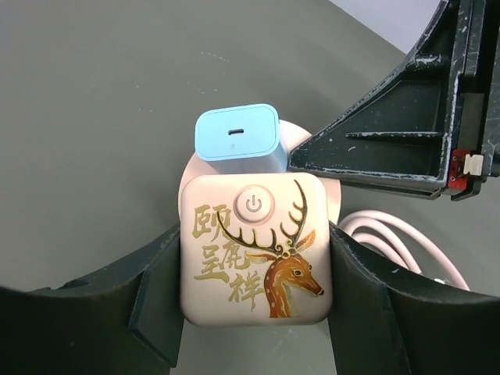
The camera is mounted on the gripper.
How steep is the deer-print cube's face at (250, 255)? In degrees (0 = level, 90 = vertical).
20 deg
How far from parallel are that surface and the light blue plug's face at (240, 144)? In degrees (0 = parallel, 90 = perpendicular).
12 deg
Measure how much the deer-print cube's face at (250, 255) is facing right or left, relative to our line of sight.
left by 2 deg
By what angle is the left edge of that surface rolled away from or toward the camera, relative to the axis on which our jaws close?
0 deg
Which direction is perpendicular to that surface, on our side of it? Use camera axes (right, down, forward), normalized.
[-0.04, -0.26, -0.96]
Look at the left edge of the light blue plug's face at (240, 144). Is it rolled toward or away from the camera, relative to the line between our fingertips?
away
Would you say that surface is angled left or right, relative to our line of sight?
left
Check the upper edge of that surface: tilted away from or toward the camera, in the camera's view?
away
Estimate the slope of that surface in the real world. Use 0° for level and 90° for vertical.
29 deg
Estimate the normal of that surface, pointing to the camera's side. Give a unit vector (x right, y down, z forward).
[-0.24, -0.32, -0.91]
